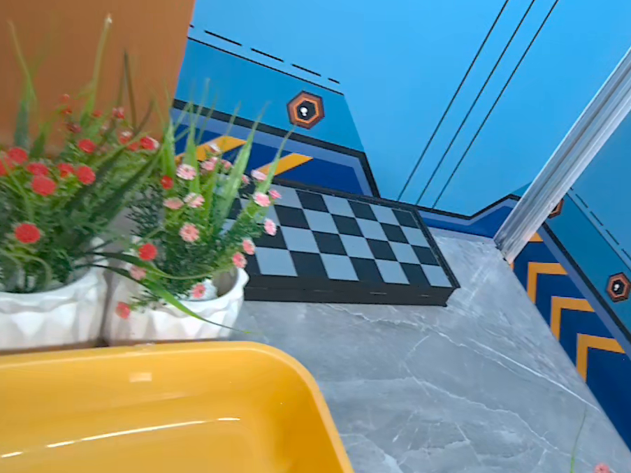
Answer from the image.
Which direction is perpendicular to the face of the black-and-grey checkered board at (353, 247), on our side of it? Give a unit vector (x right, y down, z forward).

x=0.37, y=-0.73, z=-0.58

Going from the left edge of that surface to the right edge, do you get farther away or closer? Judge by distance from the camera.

farther away

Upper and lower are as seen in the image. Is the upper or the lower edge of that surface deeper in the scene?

the upper edge

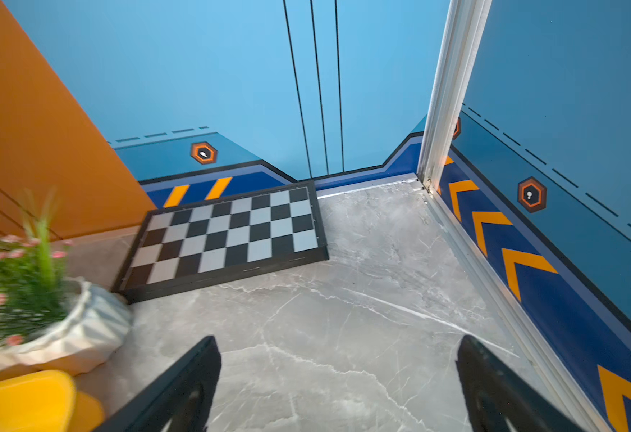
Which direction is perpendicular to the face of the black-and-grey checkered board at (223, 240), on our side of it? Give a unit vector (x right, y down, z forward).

x=-0.12, y=-0.69, z=-0.71

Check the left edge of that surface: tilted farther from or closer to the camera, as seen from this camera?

farther from the camera

